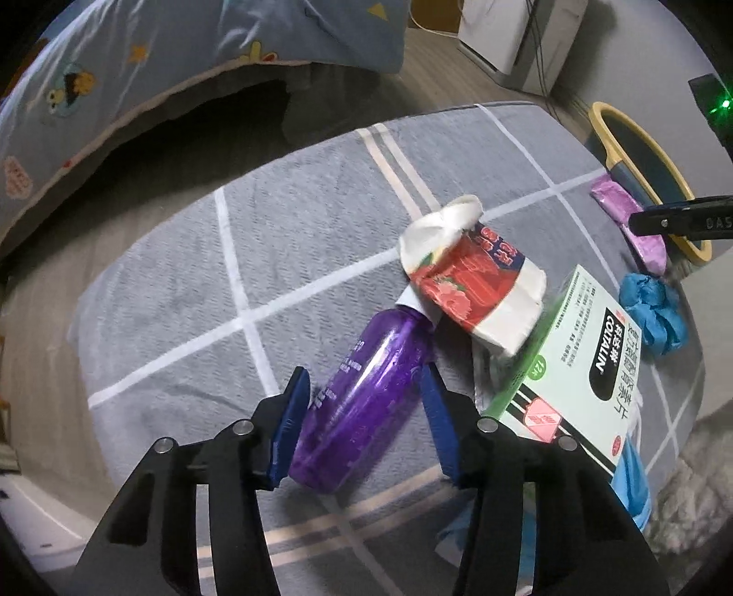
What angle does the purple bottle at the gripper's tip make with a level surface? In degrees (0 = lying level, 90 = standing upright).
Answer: 0 degrees.
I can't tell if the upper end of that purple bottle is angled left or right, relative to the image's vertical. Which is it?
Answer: Right.
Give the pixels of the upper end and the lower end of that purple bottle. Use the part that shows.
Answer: x=427, y=295 and x=304, y=485
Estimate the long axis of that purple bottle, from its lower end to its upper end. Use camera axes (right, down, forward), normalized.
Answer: [0.54, -0.79, 0.28]
